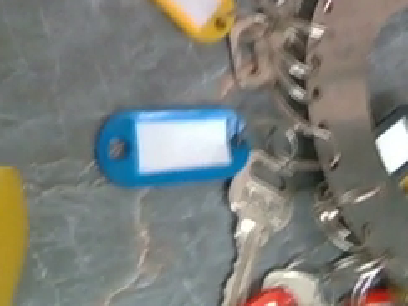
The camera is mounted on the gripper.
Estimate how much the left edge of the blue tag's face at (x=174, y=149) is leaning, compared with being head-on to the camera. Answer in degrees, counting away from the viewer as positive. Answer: -25
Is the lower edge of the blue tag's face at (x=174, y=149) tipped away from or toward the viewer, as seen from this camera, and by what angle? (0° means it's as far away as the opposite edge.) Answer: 6° toward
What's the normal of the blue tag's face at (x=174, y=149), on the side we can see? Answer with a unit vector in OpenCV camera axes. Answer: x=0.46, y=-0.09, z=-0.88
